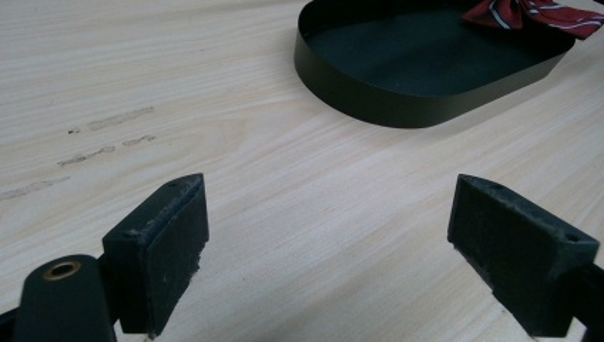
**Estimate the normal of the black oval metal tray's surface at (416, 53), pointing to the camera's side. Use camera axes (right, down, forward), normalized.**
x=0.13, y=-0.59, z=-0.79

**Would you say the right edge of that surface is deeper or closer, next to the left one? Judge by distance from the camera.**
Deeper.

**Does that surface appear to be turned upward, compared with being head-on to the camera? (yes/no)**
Yes.

